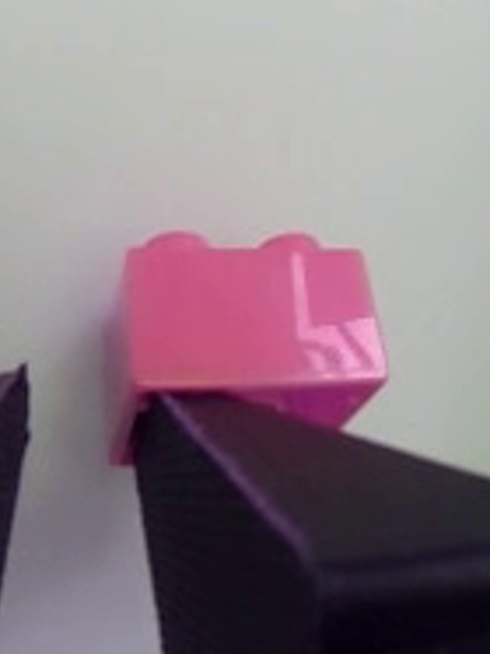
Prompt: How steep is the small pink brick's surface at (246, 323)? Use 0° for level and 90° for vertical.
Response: 39°

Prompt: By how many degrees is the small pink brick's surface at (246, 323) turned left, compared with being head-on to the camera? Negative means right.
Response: -16

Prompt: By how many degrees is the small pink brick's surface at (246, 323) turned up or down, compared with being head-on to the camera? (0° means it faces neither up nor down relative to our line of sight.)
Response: 17° up

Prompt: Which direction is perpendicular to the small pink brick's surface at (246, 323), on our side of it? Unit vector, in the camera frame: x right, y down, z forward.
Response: x=0.26, y=-0.28, z=-0.92

